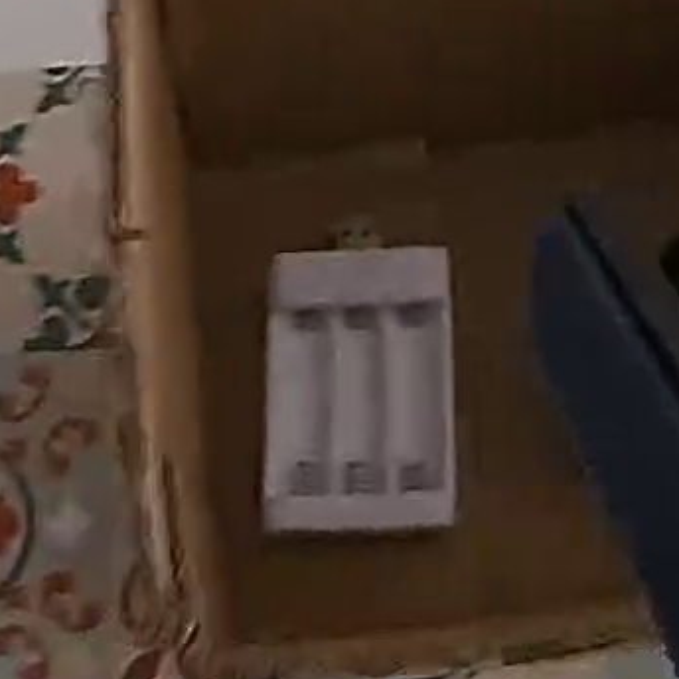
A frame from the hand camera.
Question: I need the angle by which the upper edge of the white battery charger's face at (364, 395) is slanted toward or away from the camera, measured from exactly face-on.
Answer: Away by 12 degrees.

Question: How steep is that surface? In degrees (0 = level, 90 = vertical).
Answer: 1 degree.

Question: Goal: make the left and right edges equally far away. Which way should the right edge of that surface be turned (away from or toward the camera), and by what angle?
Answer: Turn it toward the camera by 3 degrees.

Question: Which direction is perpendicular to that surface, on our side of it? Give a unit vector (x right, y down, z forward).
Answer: x=0.02, y=-0.26, z=-0.97

